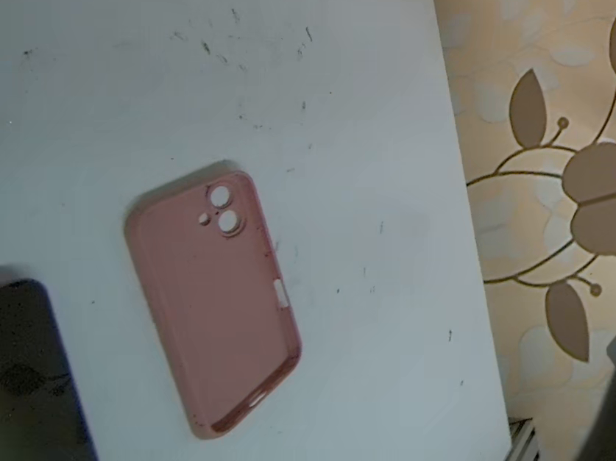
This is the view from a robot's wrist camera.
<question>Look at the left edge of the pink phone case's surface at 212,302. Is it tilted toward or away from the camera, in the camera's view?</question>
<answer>toward</answer>
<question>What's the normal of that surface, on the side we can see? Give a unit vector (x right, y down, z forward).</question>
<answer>(0.73, -0.13, -0.67)</answer>
